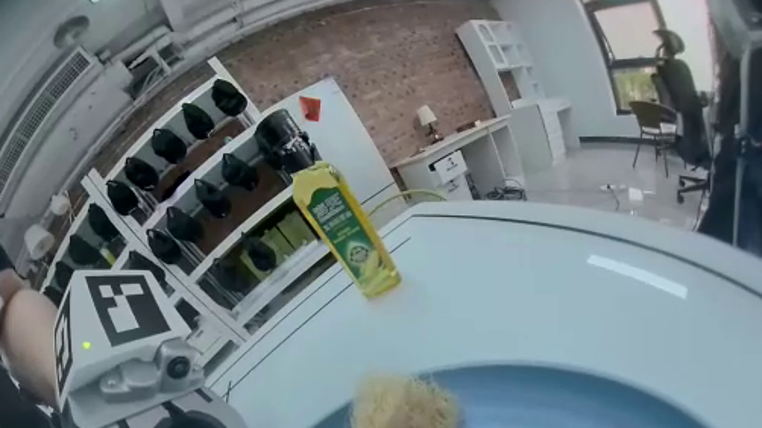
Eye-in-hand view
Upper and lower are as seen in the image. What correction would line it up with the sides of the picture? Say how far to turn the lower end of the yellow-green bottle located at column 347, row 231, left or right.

Turn it left by 34 degrees

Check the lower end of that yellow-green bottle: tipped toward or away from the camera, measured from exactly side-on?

Away from the camera

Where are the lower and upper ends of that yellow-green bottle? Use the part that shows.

column 386, row 291 and column 303, row 168

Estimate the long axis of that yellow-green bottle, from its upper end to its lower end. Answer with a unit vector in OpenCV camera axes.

(0.50, 0.84, 0.21)

